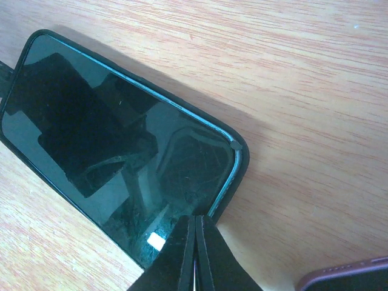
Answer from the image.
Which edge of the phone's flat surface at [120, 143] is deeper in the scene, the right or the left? left
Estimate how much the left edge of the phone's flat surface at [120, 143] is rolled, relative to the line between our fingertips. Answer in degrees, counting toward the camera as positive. -20
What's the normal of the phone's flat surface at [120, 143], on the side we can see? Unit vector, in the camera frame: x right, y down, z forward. x=-0.35, y=-0.01, z=-0.94
